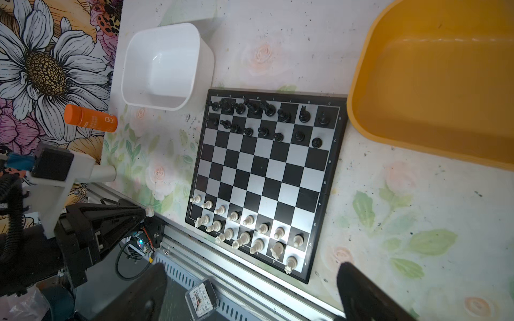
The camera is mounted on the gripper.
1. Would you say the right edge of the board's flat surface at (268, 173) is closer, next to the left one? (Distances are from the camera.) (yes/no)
yes
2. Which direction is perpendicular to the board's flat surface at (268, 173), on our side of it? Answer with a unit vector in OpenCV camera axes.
x=-0.41, y=-0.06, z=-0.91
